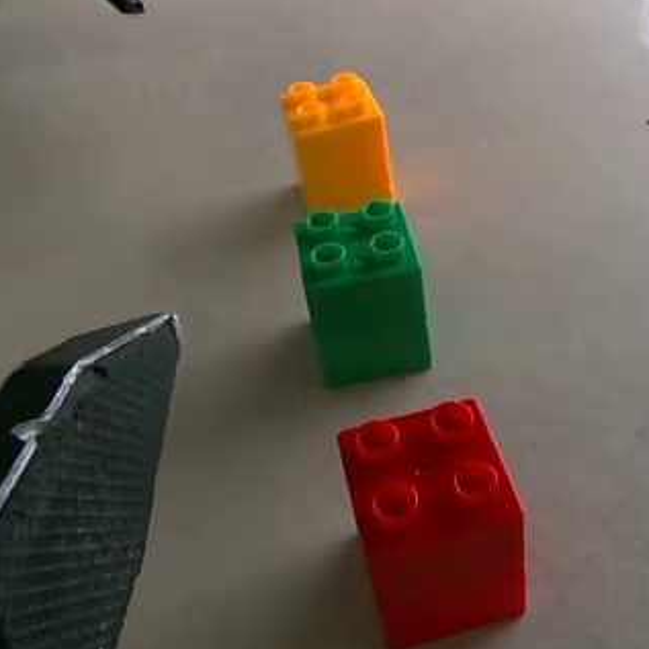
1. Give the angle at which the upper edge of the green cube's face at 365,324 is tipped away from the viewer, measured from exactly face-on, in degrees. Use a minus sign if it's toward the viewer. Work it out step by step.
Normal (right, down, forward): [0.09, 0.63, -0.77]
Result: -40
